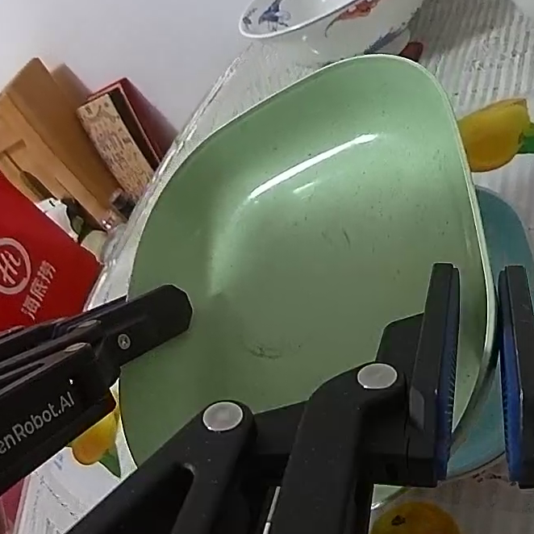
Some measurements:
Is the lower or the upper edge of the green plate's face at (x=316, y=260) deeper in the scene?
upper
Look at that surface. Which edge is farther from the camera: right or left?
left
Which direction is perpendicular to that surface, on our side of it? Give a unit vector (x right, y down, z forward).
(-0.67, -0.33, -0.67)
